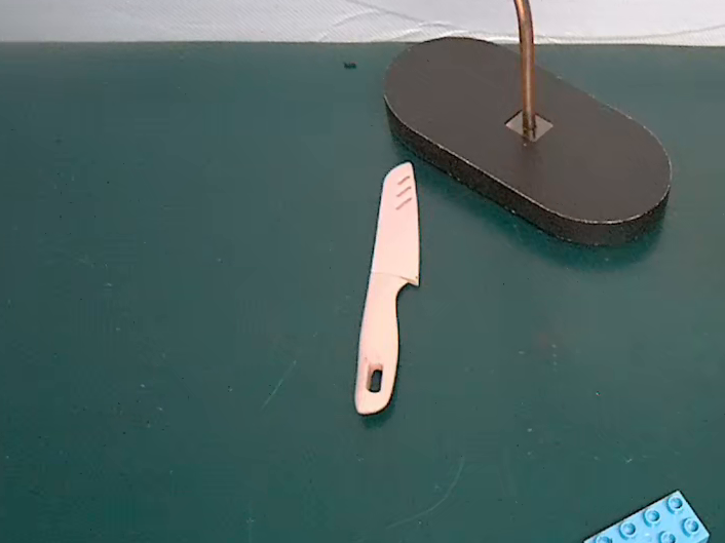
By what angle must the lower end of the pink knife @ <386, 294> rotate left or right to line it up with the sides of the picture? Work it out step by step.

Ends: lower <367, 416>; upper <406, 162>
Result: Turn it 9° right

